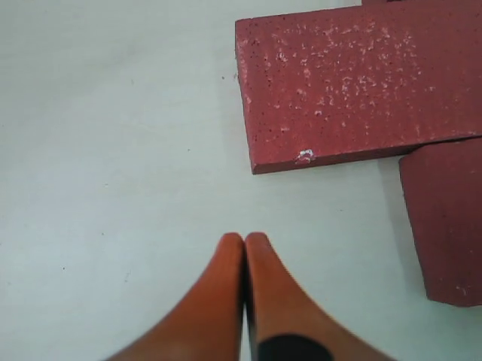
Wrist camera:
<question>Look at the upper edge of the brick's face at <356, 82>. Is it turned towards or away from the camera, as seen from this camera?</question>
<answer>away</answer>
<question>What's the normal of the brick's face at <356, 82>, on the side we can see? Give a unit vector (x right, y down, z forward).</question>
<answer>[0.03, -0.13, -0.99]</answer>
